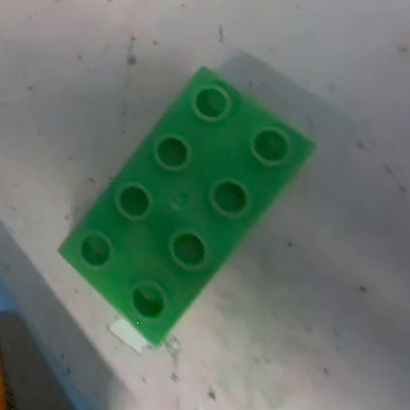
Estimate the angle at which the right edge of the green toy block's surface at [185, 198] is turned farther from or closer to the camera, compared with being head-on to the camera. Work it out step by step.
Normal (right, down, forward): (0.09, 0.00, -1.00)
Result: 4° farther.

